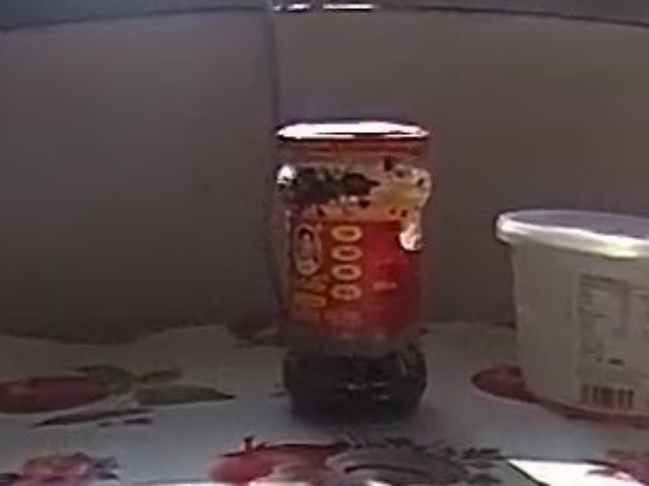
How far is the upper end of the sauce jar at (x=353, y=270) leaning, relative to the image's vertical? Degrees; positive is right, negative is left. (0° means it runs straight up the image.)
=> 0
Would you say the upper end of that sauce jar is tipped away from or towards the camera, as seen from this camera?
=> Towards.
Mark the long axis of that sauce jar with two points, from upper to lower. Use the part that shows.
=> (x=354, y=119) and (x=352, y=421)
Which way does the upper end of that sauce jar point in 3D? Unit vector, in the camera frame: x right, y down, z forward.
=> [0.00, -0.98, -0.18]
